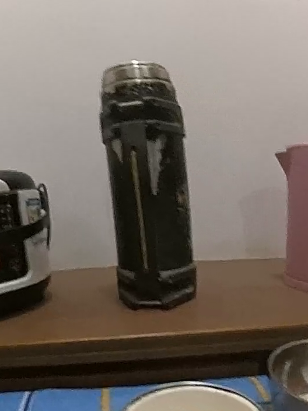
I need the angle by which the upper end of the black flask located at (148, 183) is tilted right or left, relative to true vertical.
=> Left by 1 degree.
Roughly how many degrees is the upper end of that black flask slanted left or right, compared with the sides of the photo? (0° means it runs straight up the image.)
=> Left by 5 degrees.
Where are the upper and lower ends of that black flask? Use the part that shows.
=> (134, 61) and (156, 308)
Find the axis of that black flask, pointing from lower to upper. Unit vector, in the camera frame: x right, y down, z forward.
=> (-0.06, -1.00, -0.01)
